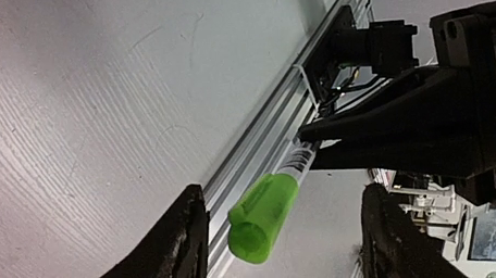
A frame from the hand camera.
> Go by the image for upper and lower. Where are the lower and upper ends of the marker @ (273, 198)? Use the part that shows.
(234, 255) and (310, 140)
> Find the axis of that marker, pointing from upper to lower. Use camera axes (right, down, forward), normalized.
[-0.32, 0.25, -0.91]
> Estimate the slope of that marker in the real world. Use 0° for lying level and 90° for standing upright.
18°
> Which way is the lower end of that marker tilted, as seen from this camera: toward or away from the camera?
toward
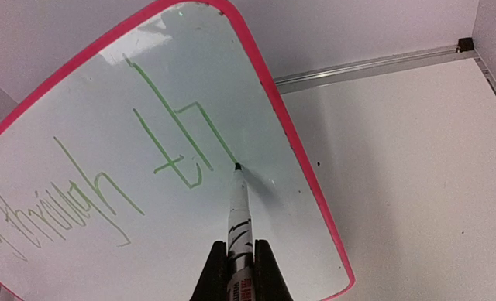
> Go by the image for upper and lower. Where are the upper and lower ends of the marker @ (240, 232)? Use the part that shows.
(239, 163) and (241, 300)
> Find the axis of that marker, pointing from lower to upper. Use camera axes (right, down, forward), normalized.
[-0.04, -0.35, 0.94]
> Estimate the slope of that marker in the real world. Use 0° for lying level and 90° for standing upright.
35°
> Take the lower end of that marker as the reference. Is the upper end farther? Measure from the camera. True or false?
true
